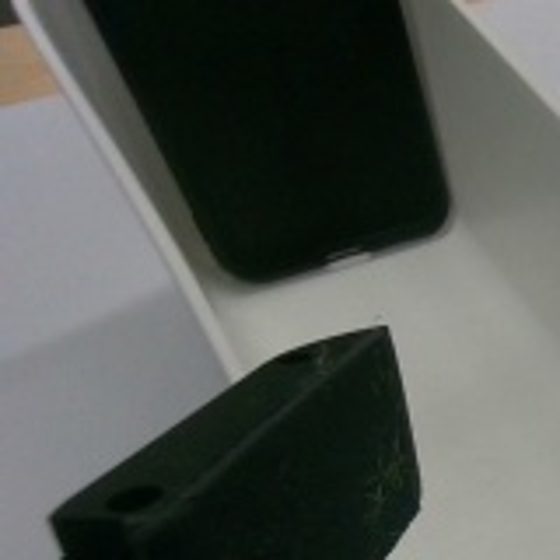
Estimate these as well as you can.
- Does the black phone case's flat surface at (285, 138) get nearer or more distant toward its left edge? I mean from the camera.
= Nearer.
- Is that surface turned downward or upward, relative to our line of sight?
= Down.
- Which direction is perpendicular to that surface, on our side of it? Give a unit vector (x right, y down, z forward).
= (0.17, 0.46, -0.87)
